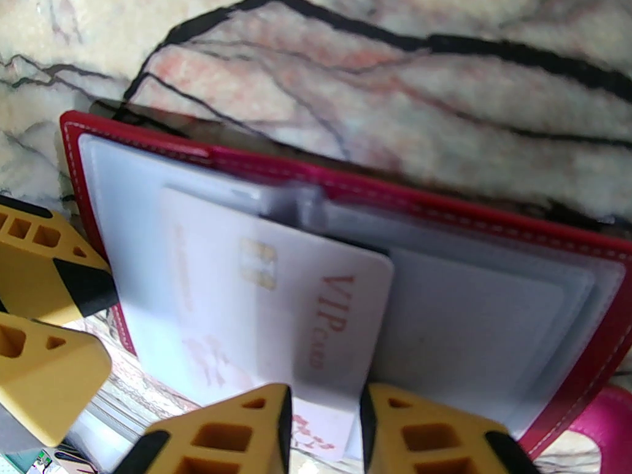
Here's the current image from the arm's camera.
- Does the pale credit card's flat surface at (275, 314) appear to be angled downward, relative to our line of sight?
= Yep.
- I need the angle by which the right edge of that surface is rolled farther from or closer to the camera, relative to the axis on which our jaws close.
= 22 degrees closer.
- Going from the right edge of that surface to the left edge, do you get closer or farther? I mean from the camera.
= Farther.
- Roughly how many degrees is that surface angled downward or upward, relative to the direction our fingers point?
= 7 degrees up.
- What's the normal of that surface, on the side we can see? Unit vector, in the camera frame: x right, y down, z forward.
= [-0.40, 0.48, -0.78]
